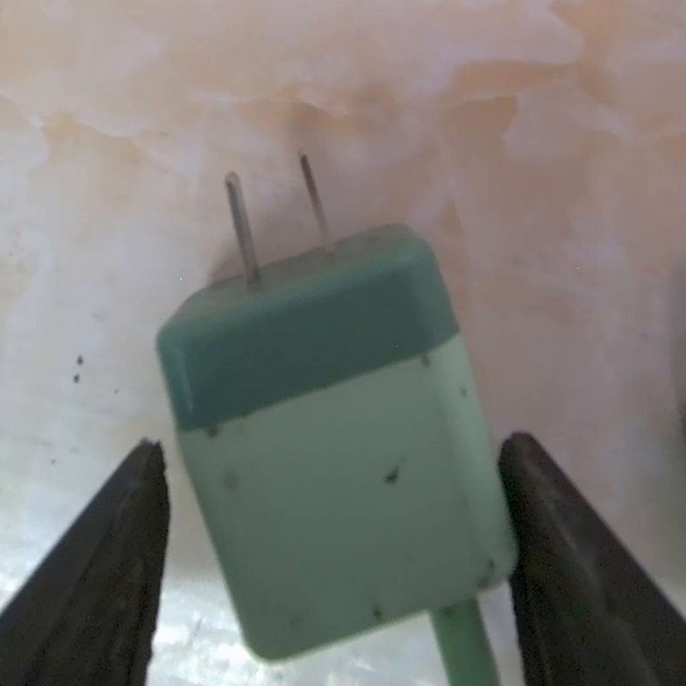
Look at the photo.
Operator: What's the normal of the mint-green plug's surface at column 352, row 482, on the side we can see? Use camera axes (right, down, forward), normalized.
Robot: (0.04, 0.35, -0.94)
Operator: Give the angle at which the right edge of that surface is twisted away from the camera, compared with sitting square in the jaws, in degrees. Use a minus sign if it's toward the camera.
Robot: 1
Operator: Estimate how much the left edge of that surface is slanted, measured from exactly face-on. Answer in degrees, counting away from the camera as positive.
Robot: -3
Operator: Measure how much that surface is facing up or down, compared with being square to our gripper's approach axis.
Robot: up by 25°
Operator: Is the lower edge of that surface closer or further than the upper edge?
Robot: further
